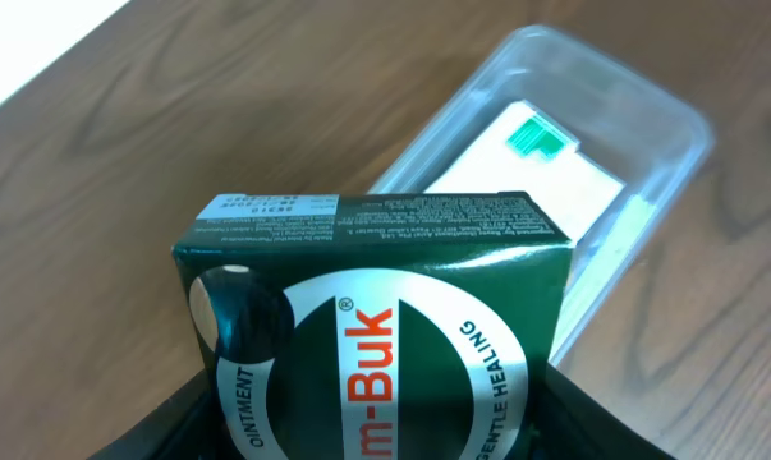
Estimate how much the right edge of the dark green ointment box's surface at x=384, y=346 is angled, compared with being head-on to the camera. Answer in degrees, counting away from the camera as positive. 4
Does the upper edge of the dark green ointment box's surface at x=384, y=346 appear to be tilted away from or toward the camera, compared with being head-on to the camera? toward the camera
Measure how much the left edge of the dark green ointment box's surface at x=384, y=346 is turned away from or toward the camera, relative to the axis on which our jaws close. toward the camera by 1°
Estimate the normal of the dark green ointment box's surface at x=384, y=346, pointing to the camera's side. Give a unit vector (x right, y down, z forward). (0.07, 0.33, -0.94)
